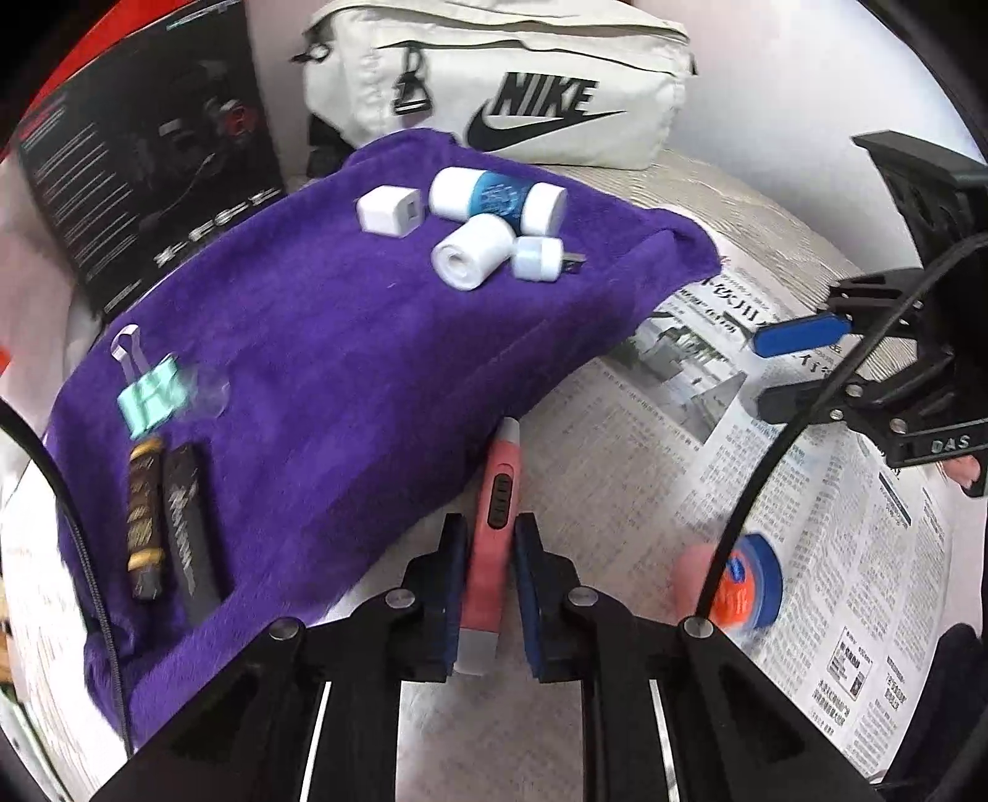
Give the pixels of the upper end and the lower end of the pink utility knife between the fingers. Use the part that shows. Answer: (508, 417) and (473, 675)
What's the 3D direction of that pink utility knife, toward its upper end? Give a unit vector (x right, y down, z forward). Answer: (0.12, -0.83, 0.54)
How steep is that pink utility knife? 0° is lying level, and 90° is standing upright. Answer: 0°
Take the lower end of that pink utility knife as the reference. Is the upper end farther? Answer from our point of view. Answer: Yes
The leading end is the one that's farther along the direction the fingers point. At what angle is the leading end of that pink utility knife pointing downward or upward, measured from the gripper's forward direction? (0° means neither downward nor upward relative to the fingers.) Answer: 46° up
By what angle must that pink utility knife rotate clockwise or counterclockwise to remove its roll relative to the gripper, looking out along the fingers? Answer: Turn it 10° CCW
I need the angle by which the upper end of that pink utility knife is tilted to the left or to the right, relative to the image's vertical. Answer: 8° right
